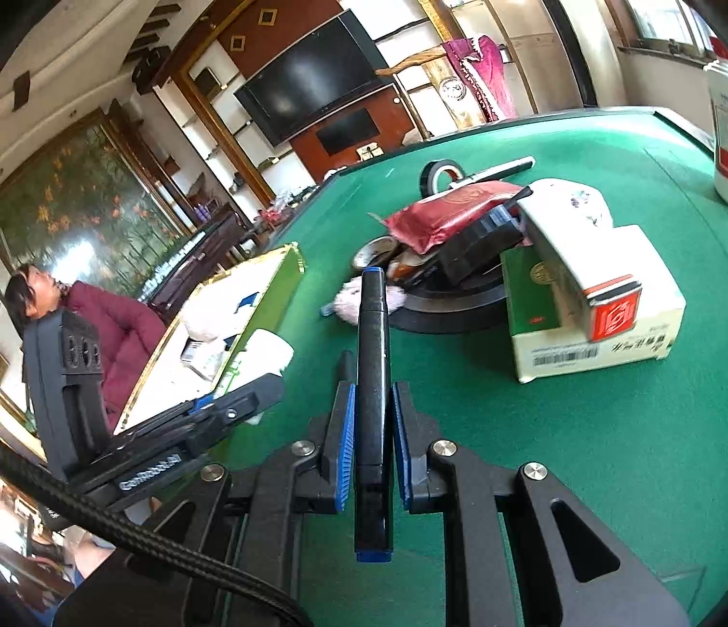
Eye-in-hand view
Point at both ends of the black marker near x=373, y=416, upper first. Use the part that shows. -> x=373, y=267 and x=374, y=561
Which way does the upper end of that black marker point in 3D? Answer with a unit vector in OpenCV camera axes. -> [0.01, -0.78, 0.63]
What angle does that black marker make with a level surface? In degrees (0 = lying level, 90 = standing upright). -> 8°.
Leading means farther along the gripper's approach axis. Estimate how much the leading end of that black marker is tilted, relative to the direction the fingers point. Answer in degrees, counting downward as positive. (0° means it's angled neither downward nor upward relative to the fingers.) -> -37
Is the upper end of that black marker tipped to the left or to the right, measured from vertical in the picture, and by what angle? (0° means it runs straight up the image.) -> 0°.
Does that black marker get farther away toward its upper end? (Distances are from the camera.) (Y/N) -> Y
